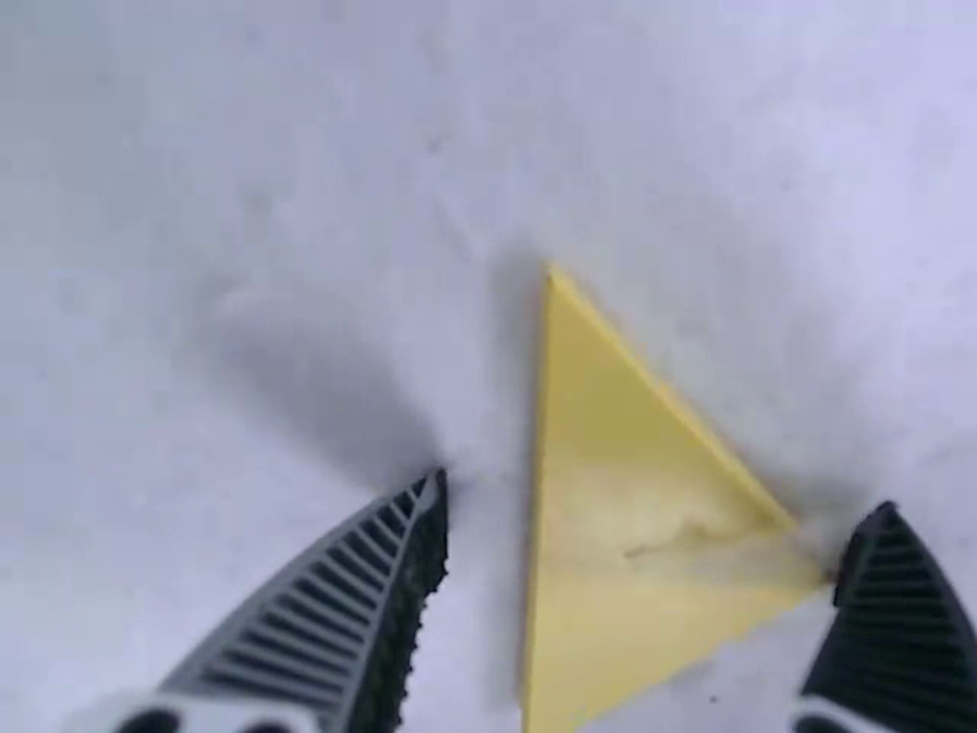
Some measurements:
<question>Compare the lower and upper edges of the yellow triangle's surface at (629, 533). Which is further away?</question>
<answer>the lower edge</answer>
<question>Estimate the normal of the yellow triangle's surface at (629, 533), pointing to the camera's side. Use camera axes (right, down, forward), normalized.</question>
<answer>x=-0.08, y=0.50, z=-0.86</answer>
